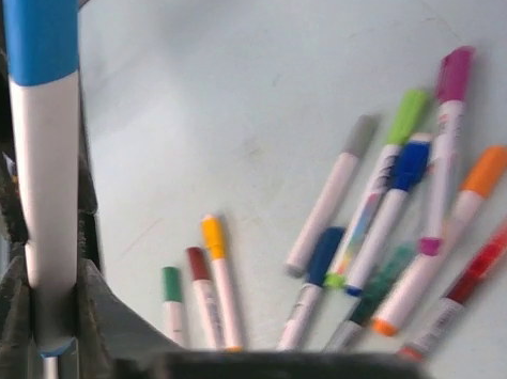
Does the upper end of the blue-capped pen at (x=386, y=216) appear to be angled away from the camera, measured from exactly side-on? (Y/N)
Y
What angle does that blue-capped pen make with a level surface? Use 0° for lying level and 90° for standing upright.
2 degrees
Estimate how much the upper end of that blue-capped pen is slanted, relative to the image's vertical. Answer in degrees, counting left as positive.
-26
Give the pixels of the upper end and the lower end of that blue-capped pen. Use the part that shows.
(x=426, y=133) and (x=349, y=294)
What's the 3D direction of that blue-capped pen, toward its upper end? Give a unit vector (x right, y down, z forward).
(0.40, -0.89, 0.23)
